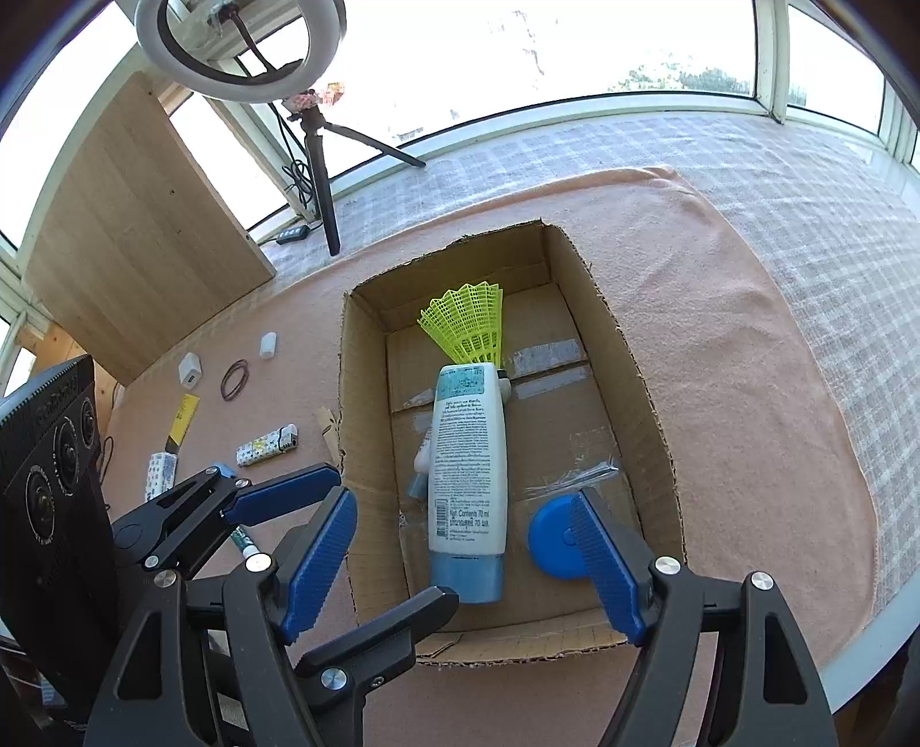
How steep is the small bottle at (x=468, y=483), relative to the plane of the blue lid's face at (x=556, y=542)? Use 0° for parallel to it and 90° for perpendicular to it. 2°.
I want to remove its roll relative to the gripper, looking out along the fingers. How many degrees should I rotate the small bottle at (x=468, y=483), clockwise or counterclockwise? Turn it counterclockwise by 2°.
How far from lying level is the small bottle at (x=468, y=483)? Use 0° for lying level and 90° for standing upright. 3°.
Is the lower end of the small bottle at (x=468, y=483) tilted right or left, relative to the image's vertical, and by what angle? Left by 1°.
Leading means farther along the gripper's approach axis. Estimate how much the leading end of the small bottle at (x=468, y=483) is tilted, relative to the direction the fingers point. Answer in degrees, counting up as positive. 55
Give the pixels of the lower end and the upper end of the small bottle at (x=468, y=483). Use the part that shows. (x=465, y=603) and (x=471, y=362)
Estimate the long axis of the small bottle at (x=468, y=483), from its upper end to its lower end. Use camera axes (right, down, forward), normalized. x=-0.03, y=0.91, z=-0.42
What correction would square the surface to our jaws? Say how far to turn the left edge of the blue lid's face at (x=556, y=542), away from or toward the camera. Turn it toward the camera by 20°.
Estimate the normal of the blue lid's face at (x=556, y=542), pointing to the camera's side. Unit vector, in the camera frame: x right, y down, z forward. x=-0.34, y=-0.43, z=-0.84
